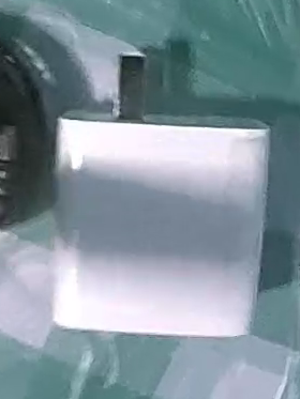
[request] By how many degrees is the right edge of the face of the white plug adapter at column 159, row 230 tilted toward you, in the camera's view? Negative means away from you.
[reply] 1
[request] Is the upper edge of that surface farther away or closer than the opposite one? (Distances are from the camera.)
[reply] Closer
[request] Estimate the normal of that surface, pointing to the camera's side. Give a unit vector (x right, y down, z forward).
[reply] x=-0.03, y=0.22, z=-0.98
